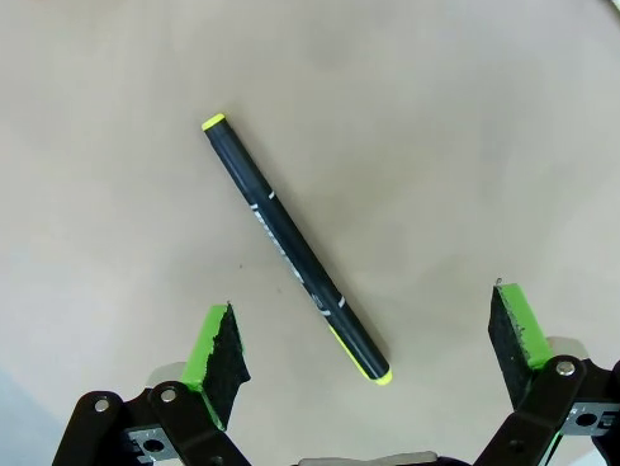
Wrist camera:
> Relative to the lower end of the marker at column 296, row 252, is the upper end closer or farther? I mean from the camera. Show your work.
Ends: upper column 211, row 118; lower column 386, row 384
Axis, lower to upper (right, down, forward): x=-0.50, y=-0.80, z=-0.34
Result: closer
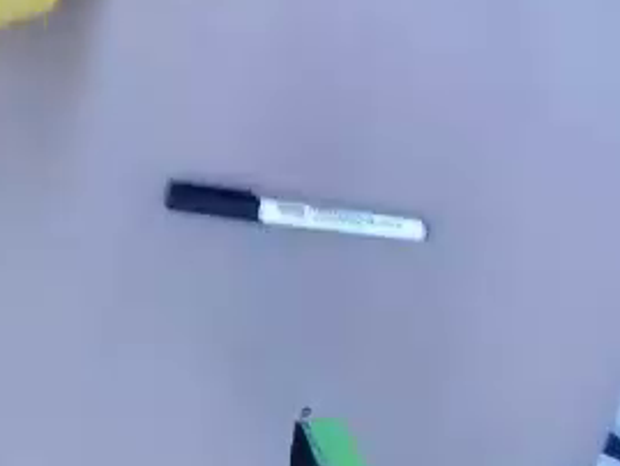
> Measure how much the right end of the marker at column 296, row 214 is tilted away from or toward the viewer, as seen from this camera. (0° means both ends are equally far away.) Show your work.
Ends: right column 427, row 233; left column 166, row 195
Axis, left to right (right, down, forward): x=0.99, y=0.14, z=0.06
Result: away from the viewer by 2°
